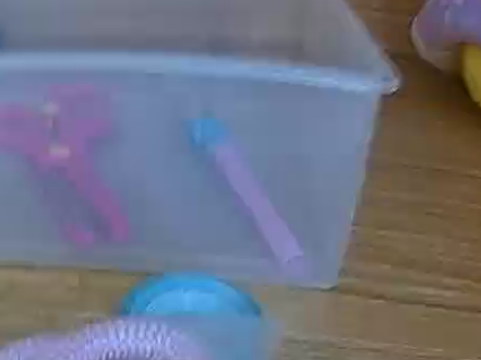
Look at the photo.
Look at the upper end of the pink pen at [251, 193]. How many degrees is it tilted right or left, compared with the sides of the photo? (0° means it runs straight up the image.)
left by 34°
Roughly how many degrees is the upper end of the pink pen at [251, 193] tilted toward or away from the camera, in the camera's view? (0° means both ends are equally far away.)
toward the camera by 30°
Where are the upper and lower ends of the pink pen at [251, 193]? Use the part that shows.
[197, 117] and [301, 272]
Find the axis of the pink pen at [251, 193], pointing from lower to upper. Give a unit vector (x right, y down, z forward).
x=-0.49, y=-0.73, z=-0.47
